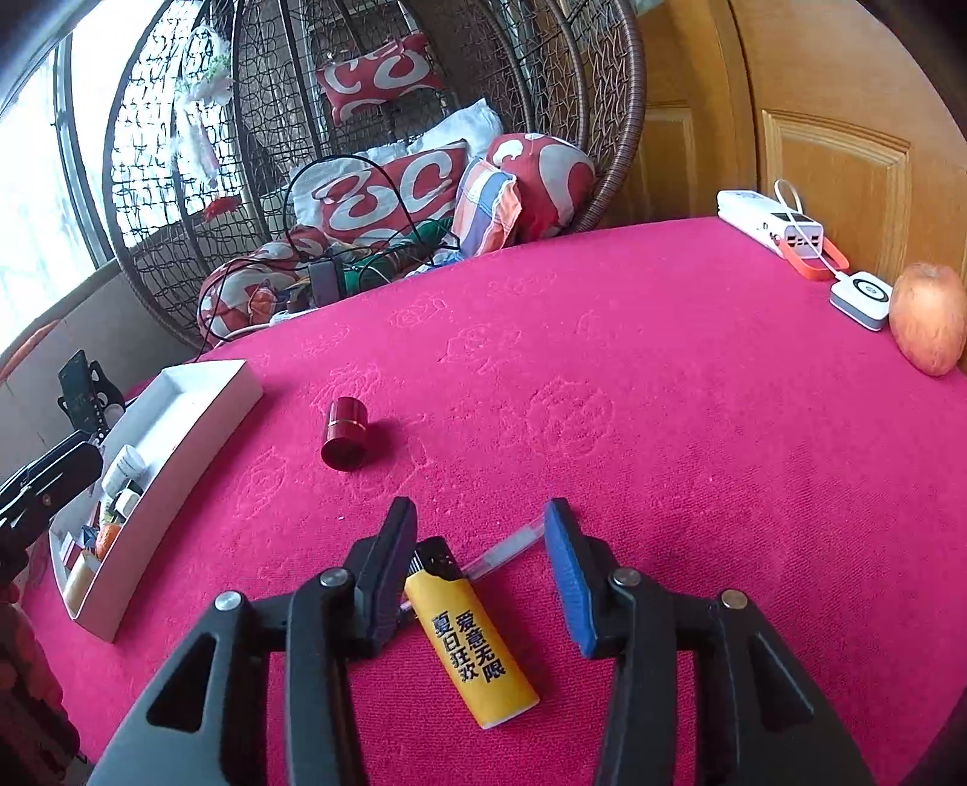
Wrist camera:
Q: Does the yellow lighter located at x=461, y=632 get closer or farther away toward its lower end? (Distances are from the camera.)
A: closer
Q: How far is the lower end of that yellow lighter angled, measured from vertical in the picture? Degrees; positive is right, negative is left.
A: 29
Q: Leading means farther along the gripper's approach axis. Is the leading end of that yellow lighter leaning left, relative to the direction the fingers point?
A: yes
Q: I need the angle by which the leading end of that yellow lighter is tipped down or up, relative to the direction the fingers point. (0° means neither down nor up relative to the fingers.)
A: 29 degrees up
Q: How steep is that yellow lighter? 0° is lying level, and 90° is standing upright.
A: 8 degrees
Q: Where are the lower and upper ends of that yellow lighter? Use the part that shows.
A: x=511, y=718 and x=416, y=543
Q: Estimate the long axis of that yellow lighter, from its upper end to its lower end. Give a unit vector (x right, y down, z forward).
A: [0.46, 0.59, -0.66]
